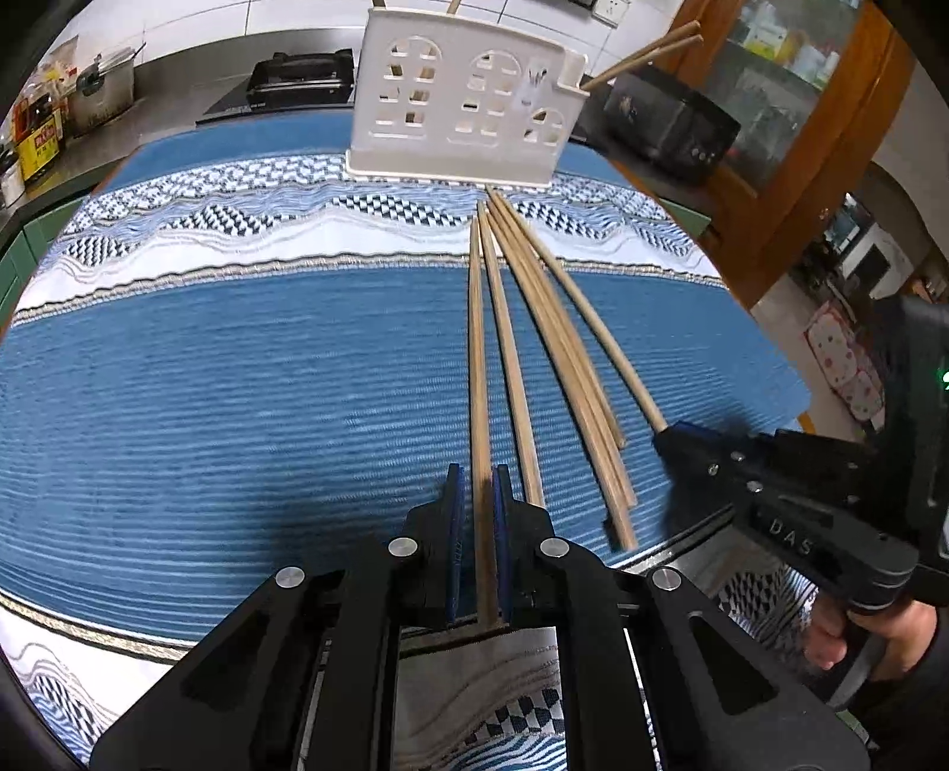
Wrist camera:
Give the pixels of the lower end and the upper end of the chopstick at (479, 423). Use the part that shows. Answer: (487, 627) and (471, 217)
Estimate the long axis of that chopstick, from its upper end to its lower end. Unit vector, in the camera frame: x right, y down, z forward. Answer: (0.03, 0.84, -0.54)
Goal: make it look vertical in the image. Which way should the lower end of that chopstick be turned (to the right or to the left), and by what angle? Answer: Turn it to the left by 2°
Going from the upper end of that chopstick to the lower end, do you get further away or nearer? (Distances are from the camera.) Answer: Nearer
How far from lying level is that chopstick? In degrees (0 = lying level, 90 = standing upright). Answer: 0°
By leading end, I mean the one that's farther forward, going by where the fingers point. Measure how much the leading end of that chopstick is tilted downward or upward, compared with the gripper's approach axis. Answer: Upward by 42°
